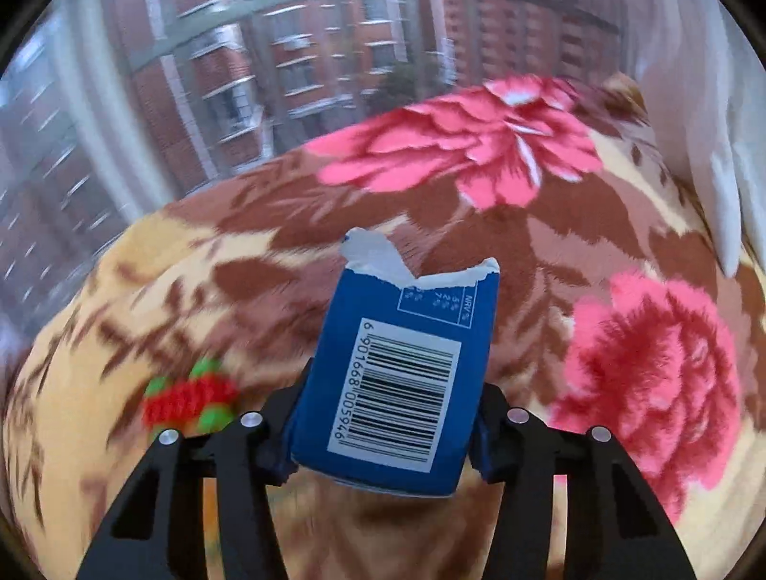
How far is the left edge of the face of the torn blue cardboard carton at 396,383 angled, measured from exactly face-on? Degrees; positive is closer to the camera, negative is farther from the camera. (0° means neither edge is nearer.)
5
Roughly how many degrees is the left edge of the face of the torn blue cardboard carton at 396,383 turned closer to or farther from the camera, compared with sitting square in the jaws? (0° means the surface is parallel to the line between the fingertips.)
closer to the camera by 3°
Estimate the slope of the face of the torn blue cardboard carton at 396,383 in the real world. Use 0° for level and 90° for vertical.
22°
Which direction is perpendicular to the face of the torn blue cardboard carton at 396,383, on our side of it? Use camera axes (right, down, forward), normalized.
x=0.05, y=-0.30, z=-0.95
